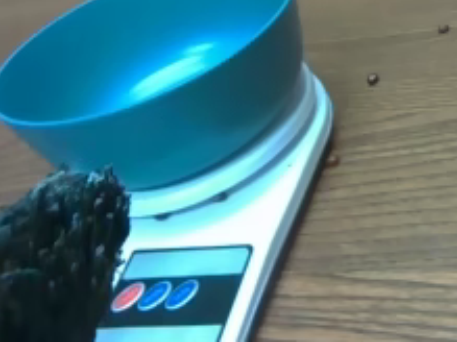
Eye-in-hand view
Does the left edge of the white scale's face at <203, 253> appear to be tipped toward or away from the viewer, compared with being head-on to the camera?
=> Away
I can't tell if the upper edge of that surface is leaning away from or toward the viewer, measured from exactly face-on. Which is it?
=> Away
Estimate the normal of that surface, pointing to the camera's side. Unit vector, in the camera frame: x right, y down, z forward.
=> x=-0.39, y=-0.66, z=-0.64
